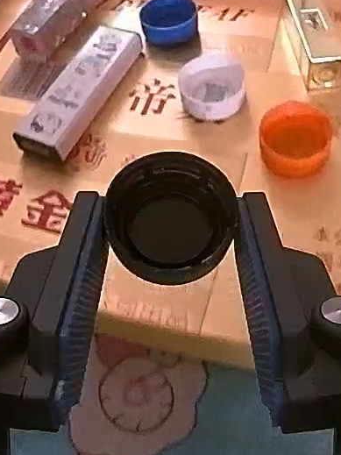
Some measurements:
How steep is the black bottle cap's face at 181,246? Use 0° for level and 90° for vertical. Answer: 27°.
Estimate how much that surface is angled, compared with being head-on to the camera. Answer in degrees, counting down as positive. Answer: 0
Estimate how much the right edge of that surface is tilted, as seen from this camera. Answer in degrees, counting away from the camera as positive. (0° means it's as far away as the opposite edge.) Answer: -7
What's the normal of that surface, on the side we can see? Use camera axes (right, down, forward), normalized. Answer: x=-0.13, y=-0.04, z=-0.99
